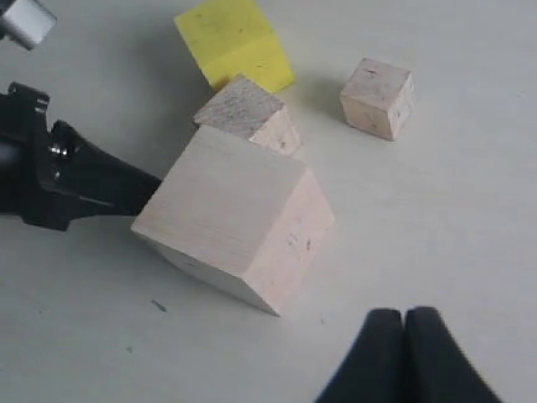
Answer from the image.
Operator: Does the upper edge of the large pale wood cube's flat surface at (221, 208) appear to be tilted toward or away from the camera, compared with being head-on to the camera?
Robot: Away
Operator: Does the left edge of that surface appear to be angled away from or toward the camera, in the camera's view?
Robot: Away
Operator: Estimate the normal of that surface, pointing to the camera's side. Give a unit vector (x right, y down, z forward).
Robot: (-0.32, -0.39, -0.86)
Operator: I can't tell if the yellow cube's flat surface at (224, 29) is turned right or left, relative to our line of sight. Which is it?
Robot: Left
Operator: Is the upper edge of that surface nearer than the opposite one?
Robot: No
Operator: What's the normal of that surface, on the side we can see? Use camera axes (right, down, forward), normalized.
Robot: (-0.29, -0.45, -0.85)
